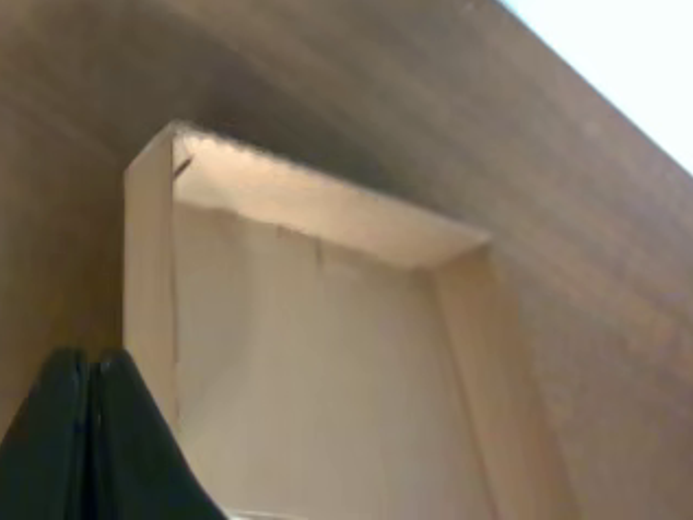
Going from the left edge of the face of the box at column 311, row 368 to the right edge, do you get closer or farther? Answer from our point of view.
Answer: Farther
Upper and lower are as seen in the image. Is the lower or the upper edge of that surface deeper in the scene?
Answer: Upper
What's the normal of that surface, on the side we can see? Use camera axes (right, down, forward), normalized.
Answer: (0.68, -0.37, -0.63)
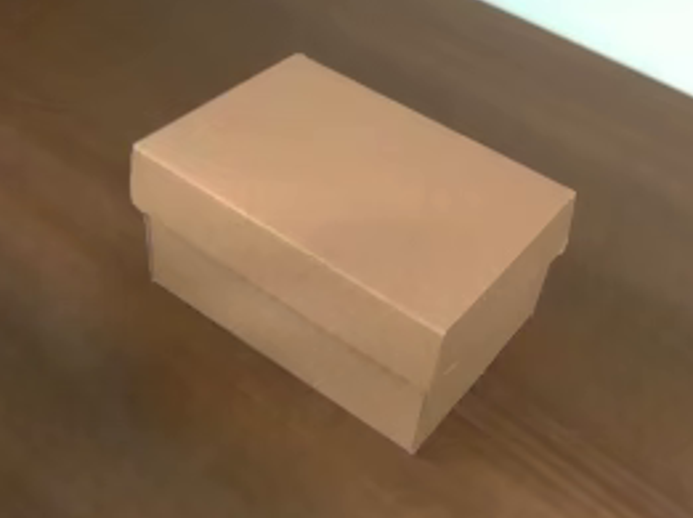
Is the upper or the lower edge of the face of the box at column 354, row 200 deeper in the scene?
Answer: Upper
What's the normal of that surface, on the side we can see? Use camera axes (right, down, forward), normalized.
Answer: (0.09, -0.71, -0.70)
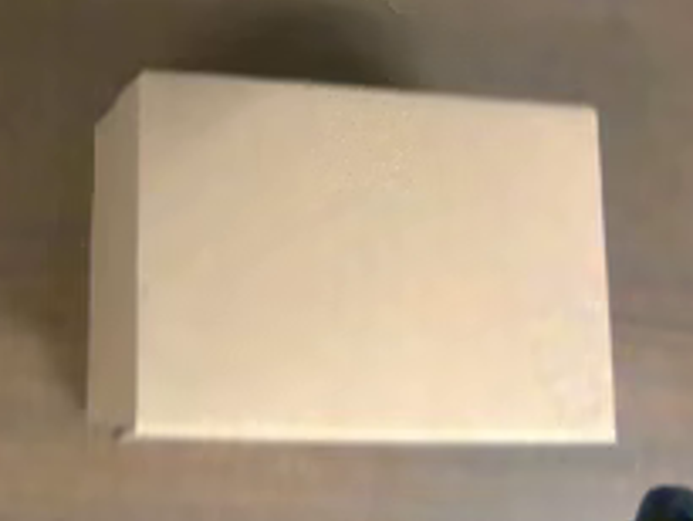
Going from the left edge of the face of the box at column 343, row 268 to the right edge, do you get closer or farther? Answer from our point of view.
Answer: Farther
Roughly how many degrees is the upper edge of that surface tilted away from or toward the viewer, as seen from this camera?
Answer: 7 degrees away
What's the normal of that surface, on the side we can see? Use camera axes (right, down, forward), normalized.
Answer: (0.40, -0.11, -0.91)
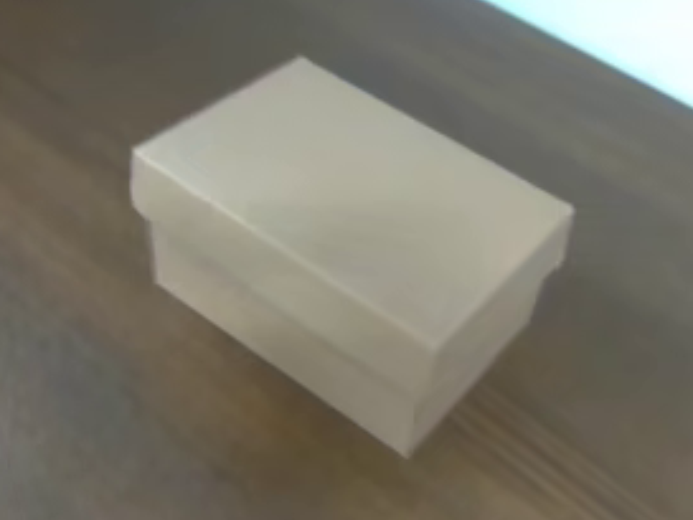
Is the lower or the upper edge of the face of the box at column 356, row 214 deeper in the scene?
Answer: Upper
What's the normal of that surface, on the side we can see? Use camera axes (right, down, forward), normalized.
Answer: (0.10, -0.70, -0.71)
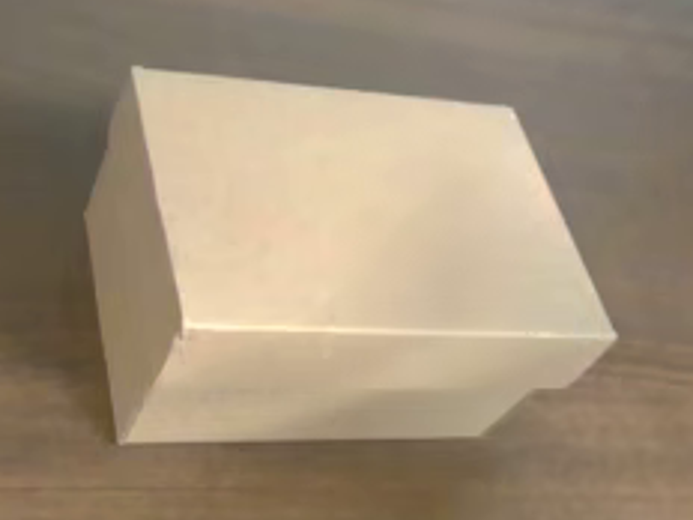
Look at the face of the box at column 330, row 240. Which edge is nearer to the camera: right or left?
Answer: Left
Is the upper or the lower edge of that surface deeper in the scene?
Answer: Upper
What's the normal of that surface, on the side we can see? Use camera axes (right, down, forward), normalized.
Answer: (0.41, -0.60, -0.69)
